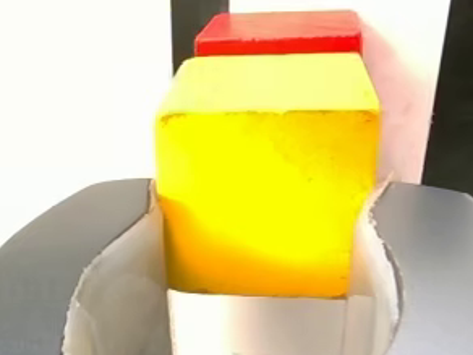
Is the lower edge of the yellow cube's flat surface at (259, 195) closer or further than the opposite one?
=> further
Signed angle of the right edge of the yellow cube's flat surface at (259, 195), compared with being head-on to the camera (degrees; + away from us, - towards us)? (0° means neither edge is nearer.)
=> -5
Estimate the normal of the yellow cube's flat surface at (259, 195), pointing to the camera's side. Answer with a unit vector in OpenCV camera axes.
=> [-0.11, 0.21, -0.97]
